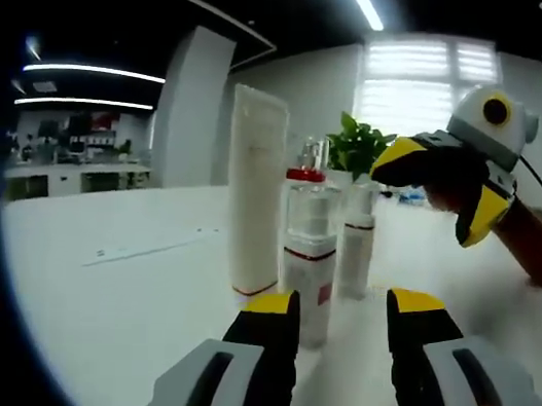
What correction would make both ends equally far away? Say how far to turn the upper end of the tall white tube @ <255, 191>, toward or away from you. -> turn it 6° away from me
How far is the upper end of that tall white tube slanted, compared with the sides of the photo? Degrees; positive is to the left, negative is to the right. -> -4
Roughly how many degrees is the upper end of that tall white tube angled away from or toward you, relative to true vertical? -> 4° away from me
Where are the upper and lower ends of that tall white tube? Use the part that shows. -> <269, 88> and <254, 295>
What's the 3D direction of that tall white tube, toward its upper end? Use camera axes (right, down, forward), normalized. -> x=0.07, y=-0.99, z=-0.12
